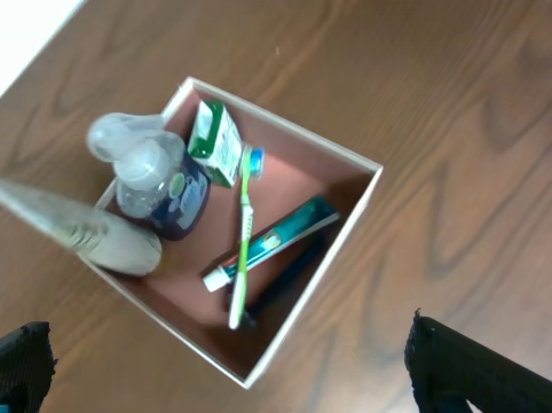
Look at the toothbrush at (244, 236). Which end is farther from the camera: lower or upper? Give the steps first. Ends: lower (238, 329); upper (250, 146)
Axis, upper to lower (right, down, forward): [-0.03, 0.90, -0.44]
Result: the upper end
